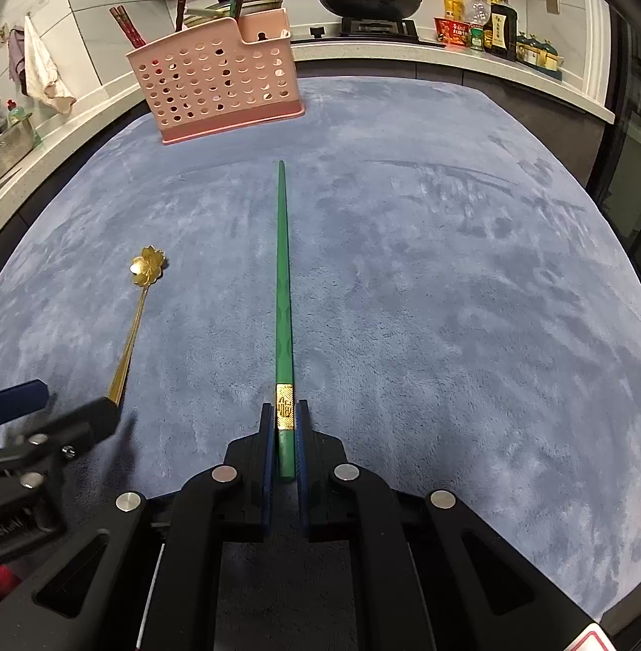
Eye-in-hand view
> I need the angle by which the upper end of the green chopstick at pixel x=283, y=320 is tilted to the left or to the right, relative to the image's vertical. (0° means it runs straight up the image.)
to the left by 1 deg
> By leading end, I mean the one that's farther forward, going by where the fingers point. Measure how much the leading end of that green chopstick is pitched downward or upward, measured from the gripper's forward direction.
upward by 43 deg
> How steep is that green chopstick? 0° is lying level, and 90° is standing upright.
1 deg
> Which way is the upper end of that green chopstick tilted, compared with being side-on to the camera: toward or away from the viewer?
away from the viewer
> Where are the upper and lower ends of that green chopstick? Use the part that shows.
x=282, y=160 and x=285, y=479
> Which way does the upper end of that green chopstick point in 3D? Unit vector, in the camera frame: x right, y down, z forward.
[-0.07, -0.83, 0.55]
